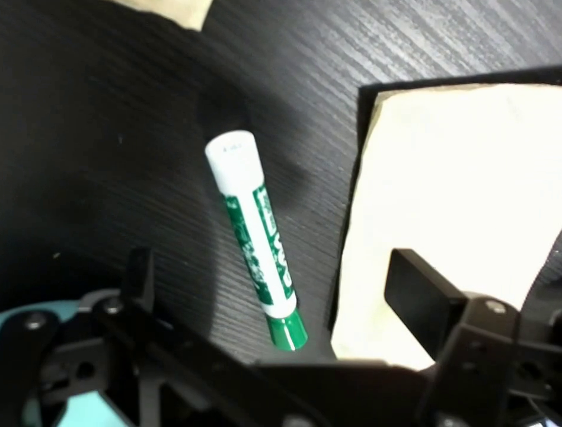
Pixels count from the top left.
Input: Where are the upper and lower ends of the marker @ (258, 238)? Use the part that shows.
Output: (224, 132) and (294, 350)
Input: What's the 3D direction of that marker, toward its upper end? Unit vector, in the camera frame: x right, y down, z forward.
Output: [-0.22, -0.80, -0.55]
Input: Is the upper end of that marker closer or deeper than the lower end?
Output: closer
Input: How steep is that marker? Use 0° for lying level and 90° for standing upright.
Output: 4°
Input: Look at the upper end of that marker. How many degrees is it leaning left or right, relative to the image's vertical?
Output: left by 18°
